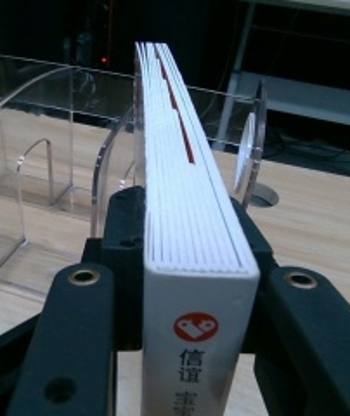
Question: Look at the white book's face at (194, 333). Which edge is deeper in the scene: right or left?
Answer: The right edge.

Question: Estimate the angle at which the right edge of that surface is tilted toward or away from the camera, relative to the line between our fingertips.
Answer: Away from the camera by 1°.

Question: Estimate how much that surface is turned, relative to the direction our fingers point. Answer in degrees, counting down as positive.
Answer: 12

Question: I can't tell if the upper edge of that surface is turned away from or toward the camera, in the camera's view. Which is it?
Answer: Toward the camera.

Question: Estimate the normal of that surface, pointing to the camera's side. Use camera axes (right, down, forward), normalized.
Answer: (0.09, 0.50, -0.86)

